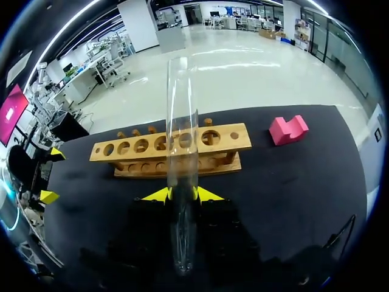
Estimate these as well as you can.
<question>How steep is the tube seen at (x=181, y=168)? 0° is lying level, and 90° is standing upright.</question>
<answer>22 degrees</answer>
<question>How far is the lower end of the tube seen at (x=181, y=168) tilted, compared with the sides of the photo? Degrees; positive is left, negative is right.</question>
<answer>-1</answer>
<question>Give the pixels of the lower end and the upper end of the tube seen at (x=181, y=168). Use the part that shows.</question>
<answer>(x=184, y=275) and (x=181, y=57)</answer>
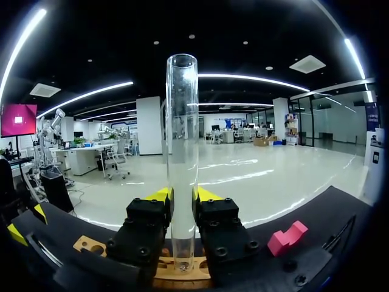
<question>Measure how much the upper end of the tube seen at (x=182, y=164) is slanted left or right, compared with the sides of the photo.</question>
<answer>0 degrees</answer>
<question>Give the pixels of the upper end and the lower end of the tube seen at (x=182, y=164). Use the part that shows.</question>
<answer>(x=183, y=54) and (x=183, y=272)</answer>
